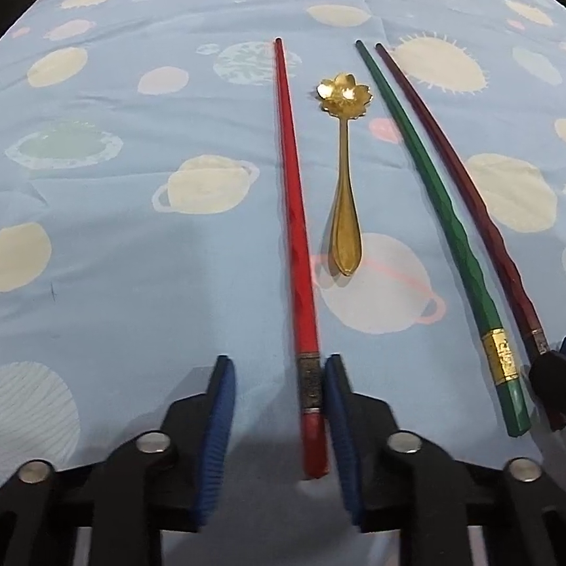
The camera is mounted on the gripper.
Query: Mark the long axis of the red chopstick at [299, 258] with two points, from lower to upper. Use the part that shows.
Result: [316, 479] and [277, 39]
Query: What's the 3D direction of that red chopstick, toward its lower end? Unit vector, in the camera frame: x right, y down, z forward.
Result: x=0.06, y=0.89, z=-0.46
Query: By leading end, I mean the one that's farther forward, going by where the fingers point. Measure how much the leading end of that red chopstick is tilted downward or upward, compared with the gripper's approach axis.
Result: Upward by 44°
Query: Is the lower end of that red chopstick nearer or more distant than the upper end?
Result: Nearer
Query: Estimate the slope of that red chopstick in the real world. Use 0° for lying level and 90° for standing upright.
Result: 0°
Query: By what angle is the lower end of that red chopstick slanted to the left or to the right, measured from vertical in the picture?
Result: To the right by 5°
